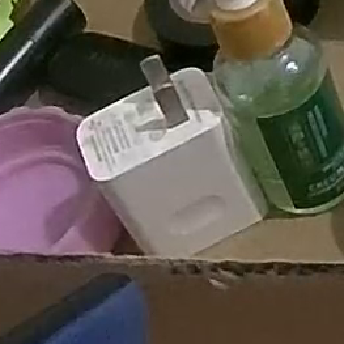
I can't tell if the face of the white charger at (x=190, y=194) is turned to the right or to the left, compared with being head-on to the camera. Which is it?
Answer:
right
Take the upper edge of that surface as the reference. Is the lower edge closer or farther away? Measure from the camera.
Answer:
farther away
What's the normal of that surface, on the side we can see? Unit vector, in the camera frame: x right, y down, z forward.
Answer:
(0.29, 0.64, -0.71)
